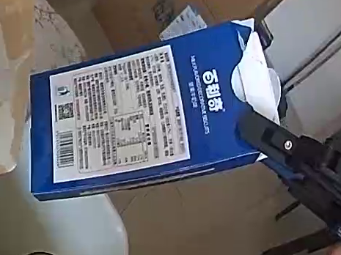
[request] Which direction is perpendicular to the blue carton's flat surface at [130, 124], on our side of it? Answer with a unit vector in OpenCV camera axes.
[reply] [0.00, -0.32, -0.95]
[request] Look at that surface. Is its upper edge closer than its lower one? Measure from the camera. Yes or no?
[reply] No
